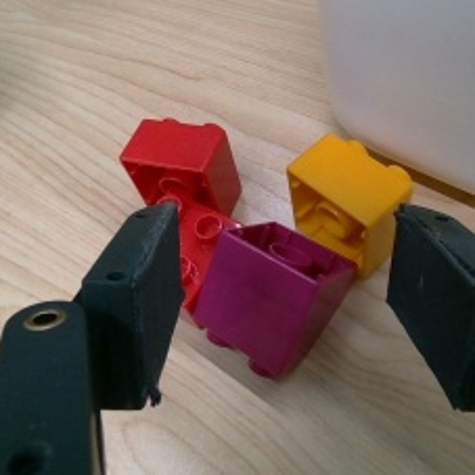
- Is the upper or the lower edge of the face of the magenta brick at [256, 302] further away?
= the lower edge
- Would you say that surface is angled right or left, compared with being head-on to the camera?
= left
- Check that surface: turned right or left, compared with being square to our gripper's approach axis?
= left
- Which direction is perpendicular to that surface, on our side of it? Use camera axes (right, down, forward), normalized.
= [-0.51, 0.14, -0.85]
